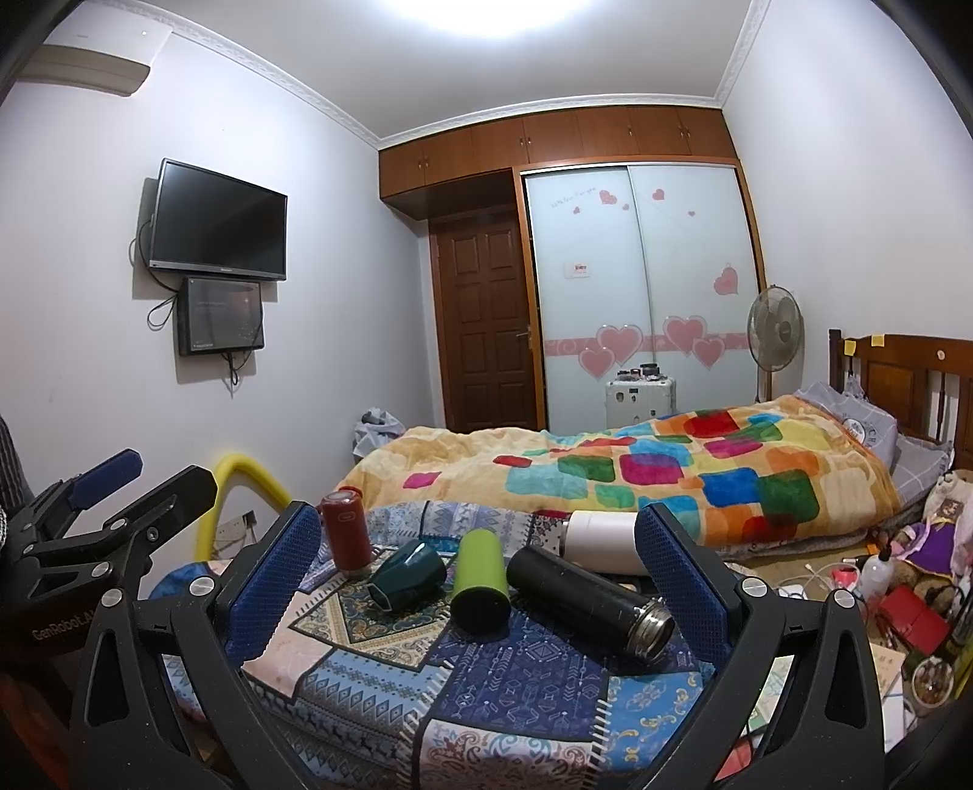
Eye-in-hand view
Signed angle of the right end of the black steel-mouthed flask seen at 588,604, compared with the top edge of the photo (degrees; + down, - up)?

31

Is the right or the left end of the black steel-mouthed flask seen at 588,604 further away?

Left

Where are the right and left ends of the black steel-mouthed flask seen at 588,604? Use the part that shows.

665,647 and 513,556

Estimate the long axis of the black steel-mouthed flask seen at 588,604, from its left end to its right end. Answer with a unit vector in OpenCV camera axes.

x=0.54, y=0.08, z=-0.84

